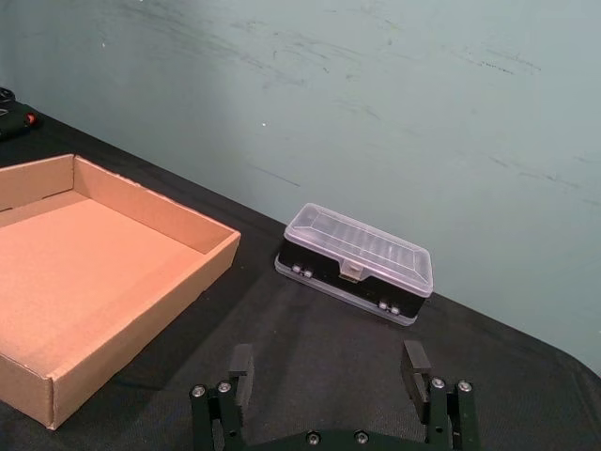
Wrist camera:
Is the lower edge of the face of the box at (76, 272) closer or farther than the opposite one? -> Closer
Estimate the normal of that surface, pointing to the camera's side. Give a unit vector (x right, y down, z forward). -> x=0.31, y=-0.85, z=-0.43
